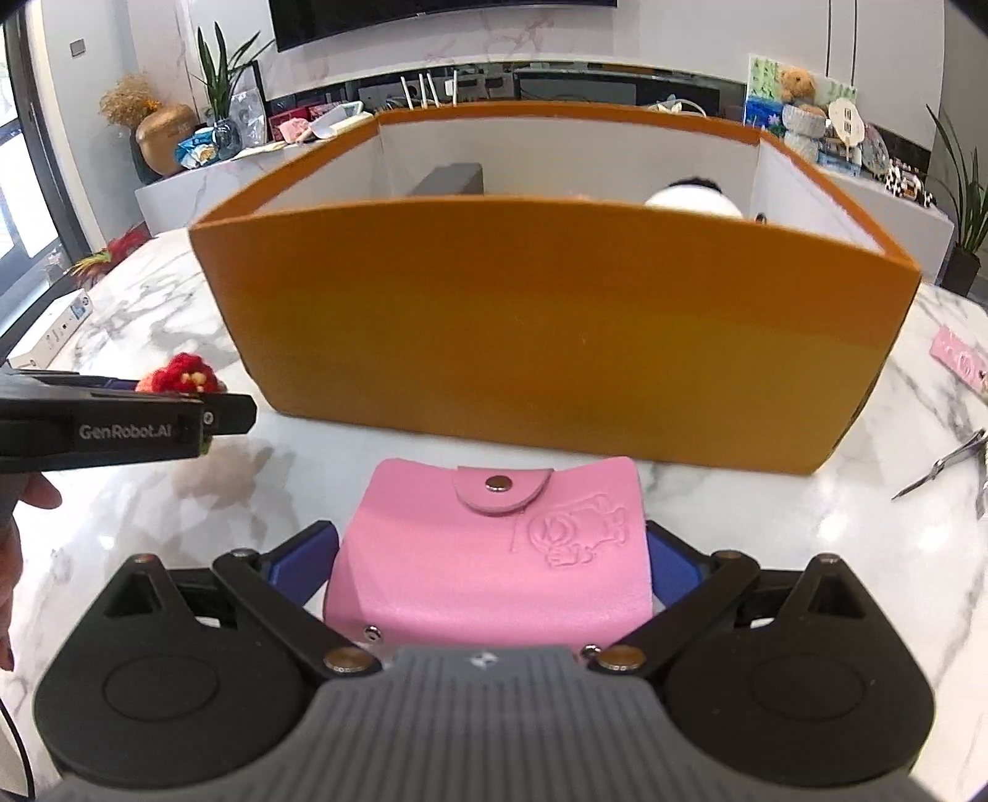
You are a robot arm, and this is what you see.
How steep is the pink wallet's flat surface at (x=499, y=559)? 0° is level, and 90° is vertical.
6°.
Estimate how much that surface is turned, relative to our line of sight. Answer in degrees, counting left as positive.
4
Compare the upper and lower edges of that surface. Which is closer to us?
The lower edge.
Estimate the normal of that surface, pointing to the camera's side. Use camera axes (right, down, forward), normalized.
(-0.08, -0.78, -0.63)
